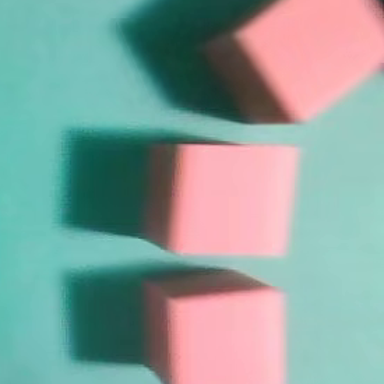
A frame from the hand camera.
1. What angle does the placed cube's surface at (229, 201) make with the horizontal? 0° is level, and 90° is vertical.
2°
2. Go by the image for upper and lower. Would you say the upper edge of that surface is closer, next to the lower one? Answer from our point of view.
Yes
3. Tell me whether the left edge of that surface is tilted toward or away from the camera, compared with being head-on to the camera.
Toward the camera
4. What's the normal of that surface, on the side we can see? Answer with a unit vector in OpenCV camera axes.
x=0.32, y=0.13, z=-0.94
